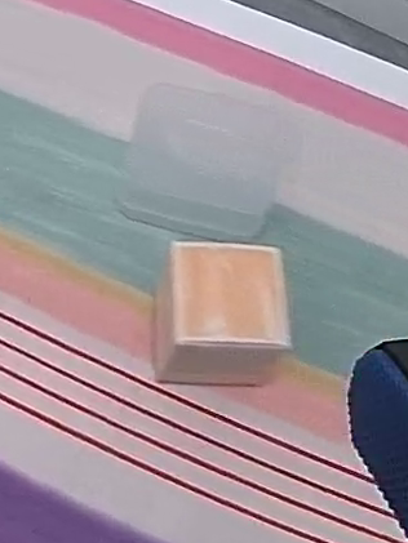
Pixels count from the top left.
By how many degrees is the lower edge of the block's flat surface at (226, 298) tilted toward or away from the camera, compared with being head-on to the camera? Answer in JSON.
{"direction": "toward", "degrees": 29}
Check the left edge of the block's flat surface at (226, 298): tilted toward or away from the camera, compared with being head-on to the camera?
Toward.
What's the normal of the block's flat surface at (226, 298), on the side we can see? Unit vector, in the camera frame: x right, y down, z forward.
[0.19, -0.50, -0.84]
